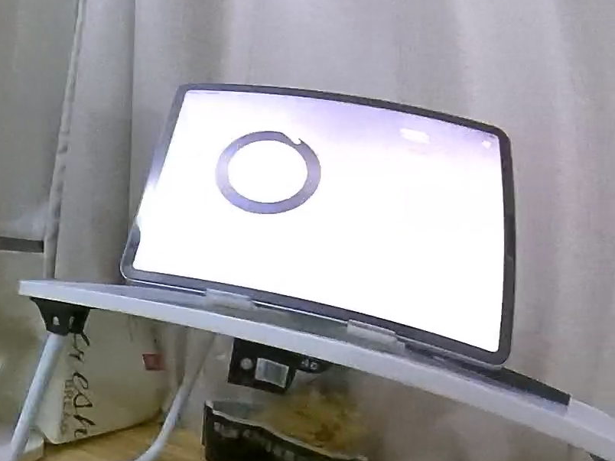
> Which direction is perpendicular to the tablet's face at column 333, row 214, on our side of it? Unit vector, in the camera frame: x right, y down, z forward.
(-0.07, -0.53, -0.84)
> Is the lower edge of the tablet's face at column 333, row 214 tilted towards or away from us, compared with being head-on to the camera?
Towards us.
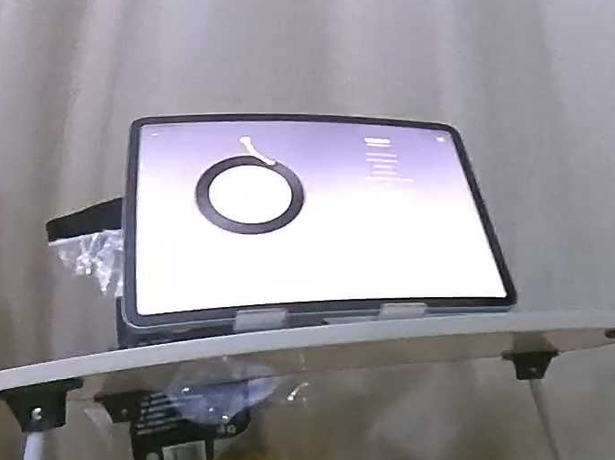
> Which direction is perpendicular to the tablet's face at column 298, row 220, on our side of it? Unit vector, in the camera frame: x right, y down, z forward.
(0.18, -0.65, -0.74)
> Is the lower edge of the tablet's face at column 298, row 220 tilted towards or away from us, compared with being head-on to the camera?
Towards us.
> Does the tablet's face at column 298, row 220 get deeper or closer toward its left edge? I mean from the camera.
Closer.
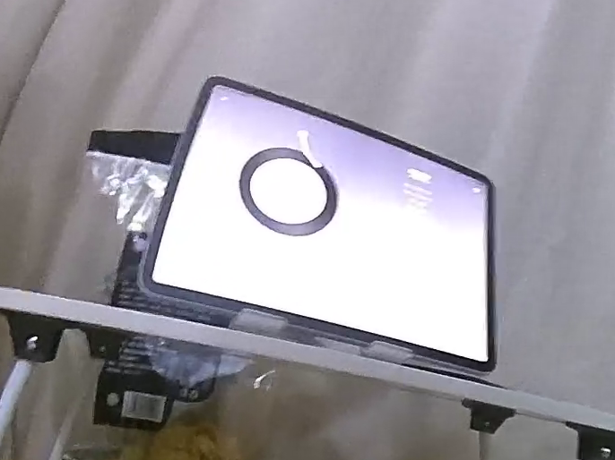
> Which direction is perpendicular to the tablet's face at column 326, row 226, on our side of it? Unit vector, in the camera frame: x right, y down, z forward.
(0.37, -0.52, -0.77)
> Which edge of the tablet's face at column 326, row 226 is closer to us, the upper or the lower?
The lower edge.
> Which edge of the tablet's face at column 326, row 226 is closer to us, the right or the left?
The left edge.
